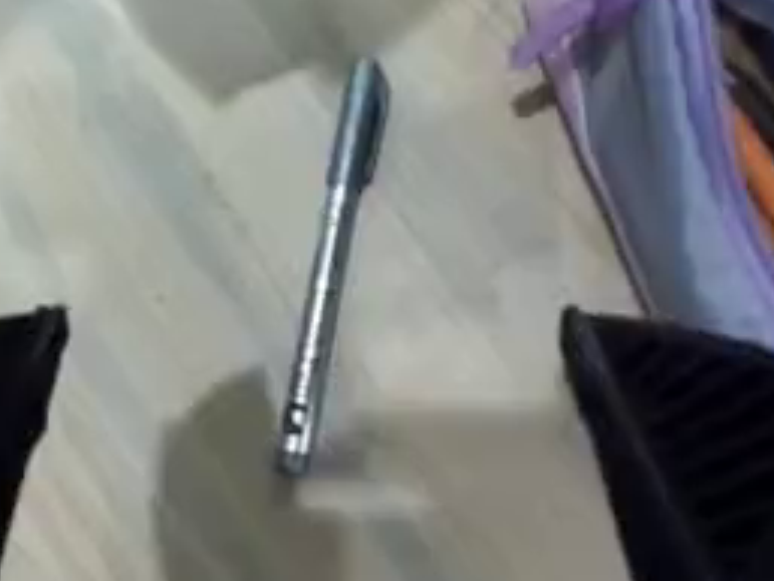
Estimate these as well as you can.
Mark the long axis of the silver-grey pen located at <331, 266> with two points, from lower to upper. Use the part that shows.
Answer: <290, 474> and <371, 61>
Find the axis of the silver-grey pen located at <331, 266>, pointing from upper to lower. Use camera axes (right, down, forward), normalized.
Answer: [-0.19, 0.98, -0.01]
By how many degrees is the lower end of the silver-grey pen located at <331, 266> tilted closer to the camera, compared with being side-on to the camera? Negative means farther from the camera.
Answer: 1
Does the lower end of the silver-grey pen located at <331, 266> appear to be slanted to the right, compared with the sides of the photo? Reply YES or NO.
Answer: NO
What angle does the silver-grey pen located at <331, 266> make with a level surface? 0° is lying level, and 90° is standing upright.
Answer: 3 degrees
